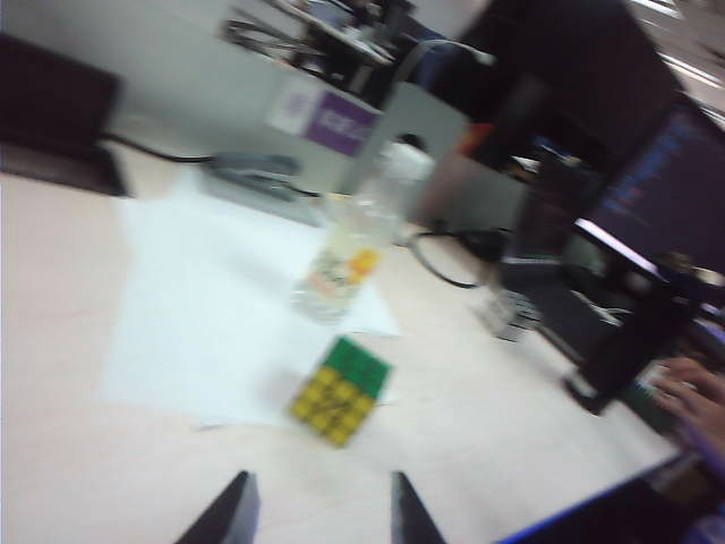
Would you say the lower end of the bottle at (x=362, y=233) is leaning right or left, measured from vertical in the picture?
Left.
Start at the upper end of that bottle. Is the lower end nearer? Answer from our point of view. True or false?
False.
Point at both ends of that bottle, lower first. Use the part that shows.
(x=312, y=317) and (x=414, y=147)
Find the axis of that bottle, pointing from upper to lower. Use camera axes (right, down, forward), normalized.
[-0.50, 0.82, 0.28]
